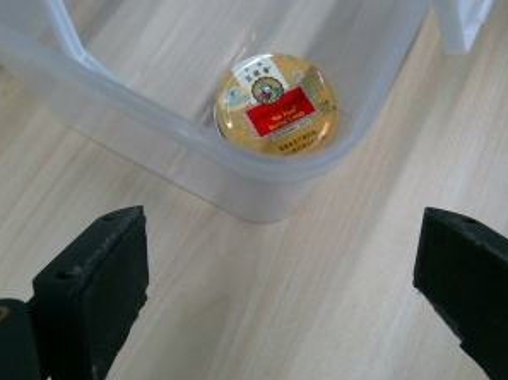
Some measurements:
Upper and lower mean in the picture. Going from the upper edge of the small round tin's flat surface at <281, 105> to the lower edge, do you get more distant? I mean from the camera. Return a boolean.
false
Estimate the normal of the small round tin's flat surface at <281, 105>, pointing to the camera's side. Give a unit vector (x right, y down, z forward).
[0.06, -0.28, -0.96]
